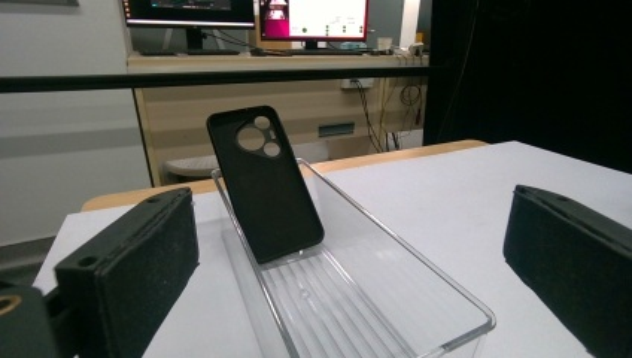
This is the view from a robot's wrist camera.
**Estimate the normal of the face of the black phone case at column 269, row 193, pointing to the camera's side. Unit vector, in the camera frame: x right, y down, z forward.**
x=0.25, y=-0.41, z=-0.88

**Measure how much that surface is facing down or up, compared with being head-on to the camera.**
up by 22 degrees

